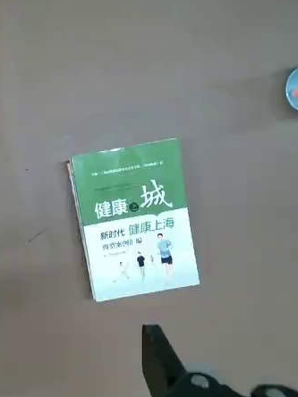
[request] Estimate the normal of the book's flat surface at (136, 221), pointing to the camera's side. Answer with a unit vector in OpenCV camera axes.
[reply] x=0.27, y=0.04, z=-0.96
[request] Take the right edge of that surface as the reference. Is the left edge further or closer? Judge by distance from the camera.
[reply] closer
